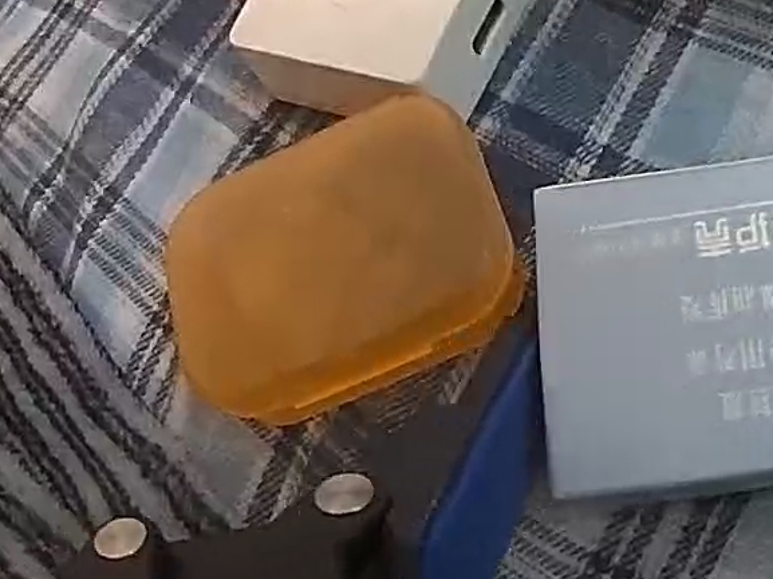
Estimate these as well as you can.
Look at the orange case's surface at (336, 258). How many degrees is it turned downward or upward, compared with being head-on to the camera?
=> upward by 12°
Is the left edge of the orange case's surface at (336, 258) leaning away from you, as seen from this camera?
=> yes
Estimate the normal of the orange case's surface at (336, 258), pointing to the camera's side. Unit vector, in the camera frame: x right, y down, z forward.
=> (-0.34, -0.16, -0.93)
